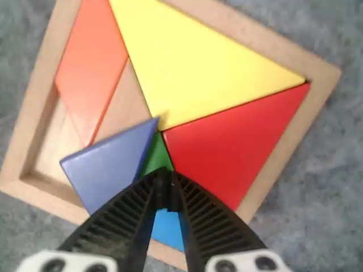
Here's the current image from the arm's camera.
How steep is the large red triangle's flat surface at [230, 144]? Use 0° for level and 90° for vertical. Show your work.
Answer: Normal (right, down, forward): [-0.05, 0.25, -0.97]
Up: [0.01, 0.26, -0.96]
Result: 4°
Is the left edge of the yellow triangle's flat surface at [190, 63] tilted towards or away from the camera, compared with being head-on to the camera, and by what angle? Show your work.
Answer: Normal (right, down, forward): [-0.05, 0.24, -0.97]
Result: away from the camera by 1°
